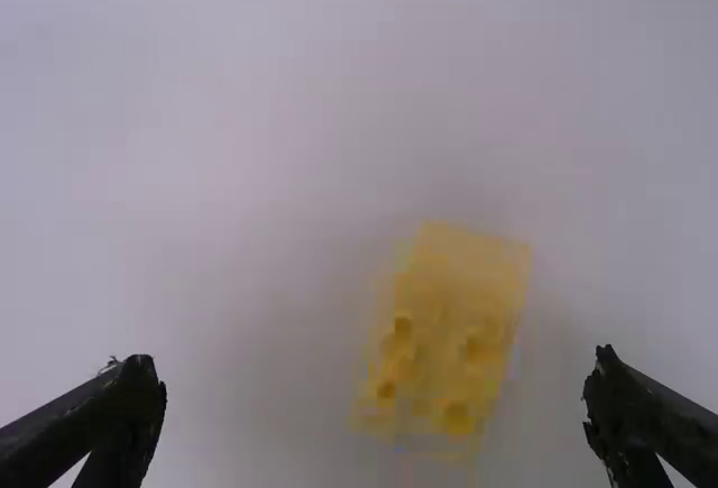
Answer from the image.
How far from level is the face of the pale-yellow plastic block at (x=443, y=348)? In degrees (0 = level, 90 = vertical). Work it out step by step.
Normal (right, down, forward): (-0.20, 0.02, -0.98)
Up: (-0.20, 0.02, -0.98)
Result: 0 degrees
